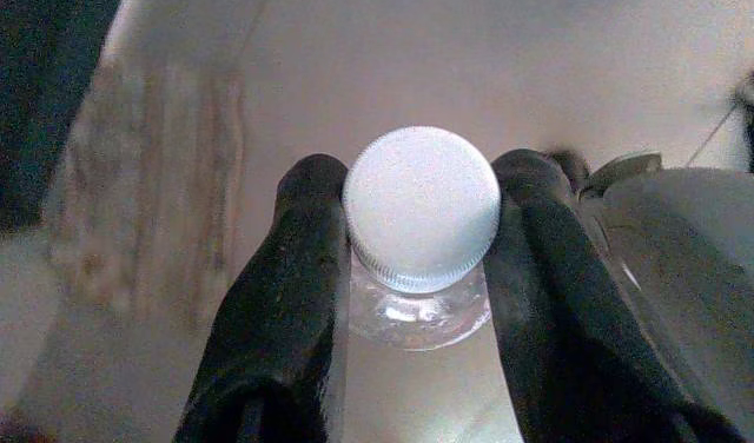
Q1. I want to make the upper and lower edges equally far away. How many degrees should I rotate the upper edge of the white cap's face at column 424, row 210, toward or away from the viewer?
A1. turn it toward the viewer by 7 deg

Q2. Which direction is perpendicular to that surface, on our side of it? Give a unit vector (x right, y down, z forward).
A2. [-0.02, -0.10, -0.99]

